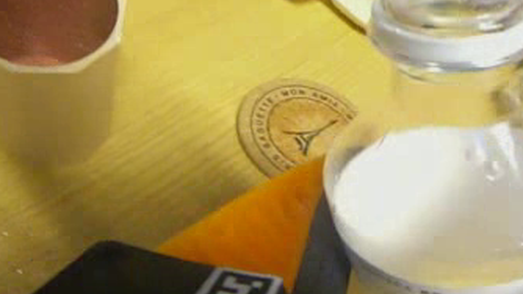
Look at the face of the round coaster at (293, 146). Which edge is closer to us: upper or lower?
The lower edge.
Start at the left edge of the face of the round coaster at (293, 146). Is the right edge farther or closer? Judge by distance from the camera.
Farther.
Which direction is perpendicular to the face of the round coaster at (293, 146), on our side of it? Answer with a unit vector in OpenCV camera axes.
(0.24, -0.48, -0.84)
